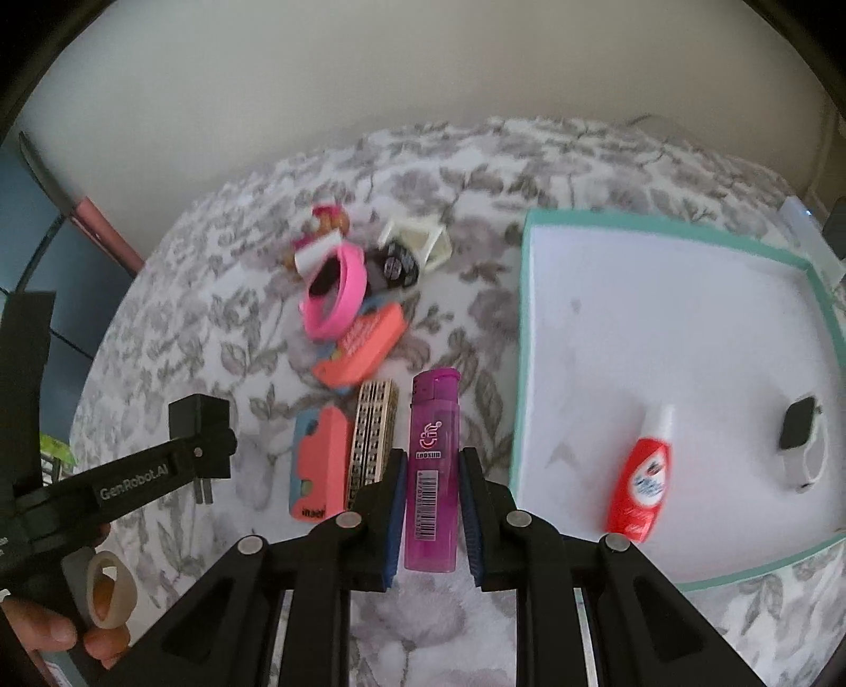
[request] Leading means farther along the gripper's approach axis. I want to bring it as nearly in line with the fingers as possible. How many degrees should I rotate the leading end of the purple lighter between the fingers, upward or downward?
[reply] Turn it down by 54°.
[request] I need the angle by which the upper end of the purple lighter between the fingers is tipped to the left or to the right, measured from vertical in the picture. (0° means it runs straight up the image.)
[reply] Right by 2°.
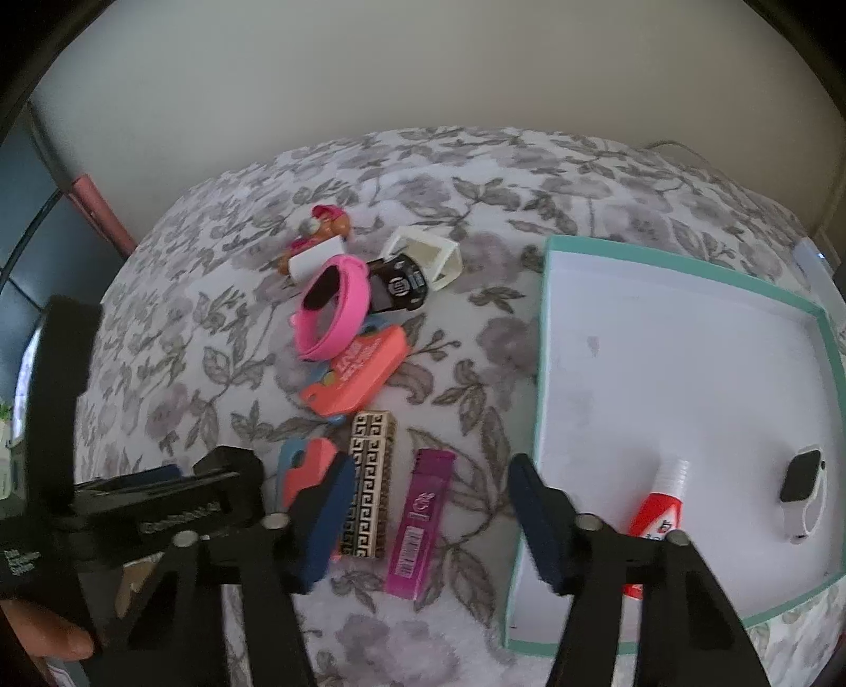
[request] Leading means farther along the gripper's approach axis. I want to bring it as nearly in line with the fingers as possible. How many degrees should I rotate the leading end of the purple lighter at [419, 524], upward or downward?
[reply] Turn it down by 49°.
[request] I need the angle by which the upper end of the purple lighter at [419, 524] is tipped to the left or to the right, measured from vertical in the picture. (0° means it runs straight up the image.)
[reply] Right by 11°.
